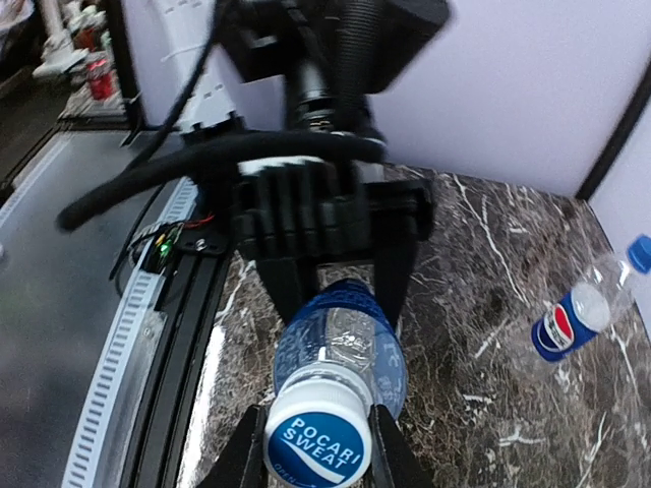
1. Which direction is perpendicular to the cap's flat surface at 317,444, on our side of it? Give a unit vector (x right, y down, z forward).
x=0.03, y=-0.04, z=-1.00
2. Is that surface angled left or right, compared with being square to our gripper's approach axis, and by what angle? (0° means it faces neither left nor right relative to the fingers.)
0°.
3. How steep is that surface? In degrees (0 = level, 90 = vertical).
38°.
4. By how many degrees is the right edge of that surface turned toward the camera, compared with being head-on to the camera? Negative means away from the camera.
0
